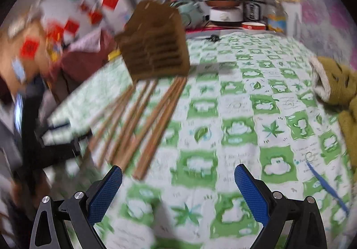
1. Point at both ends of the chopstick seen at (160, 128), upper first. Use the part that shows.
(186, 77) and (137, 179)
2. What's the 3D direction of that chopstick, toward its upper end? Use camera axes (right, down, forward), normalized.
(0.28, -0.72, 0.64)
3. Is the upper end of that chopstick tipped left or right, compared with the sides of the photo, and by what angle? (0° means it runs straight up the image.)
26° right
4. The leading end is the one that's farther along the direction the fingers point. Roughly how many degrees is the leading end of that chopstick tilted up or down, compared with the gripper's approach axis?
35° up
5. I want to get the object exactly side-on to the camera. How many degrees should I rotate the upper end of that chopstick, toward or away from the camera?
Turn it 43° toward the camera
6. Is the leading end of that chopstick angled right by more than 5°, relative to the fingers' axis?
Yes
